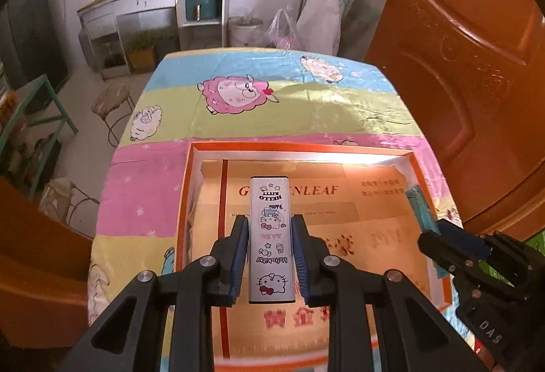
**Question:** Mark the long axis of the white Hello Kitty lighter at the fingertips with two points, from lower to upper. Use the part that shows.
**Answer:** (x=273, y=303) and (x=269, y=176)

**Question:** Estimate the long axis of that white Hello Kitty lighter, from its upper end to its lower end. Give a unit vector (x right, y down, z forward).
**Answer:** x=0.03, y=0.88, z=-0.47

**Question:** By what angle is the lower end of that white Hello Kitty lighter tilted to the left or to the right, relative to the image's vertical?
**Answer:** To the right by 2°

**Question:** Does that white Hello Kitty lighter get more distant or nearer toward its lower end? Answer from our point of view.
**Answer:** Nearer

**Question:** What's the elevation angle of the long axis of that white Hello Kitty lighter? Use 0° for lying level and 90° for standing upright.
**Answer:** 0°

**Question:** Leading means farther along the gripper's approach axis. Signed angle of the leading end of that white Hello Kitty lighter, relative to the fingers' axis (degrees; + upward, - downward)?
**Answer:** 41

